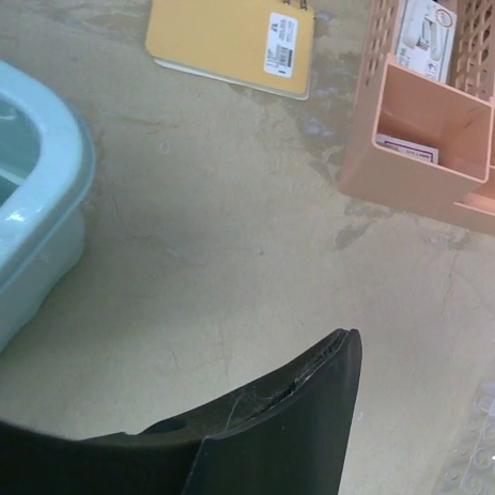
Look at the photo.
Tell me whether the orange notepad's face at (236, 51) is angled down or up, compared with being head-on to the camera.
Up.
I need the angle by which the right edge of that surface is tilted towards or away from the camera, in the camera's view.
Away from the camera by 3 deg.
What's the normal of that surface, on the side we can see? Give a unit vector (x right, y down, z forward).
(0.02, -0.16, -0.99)
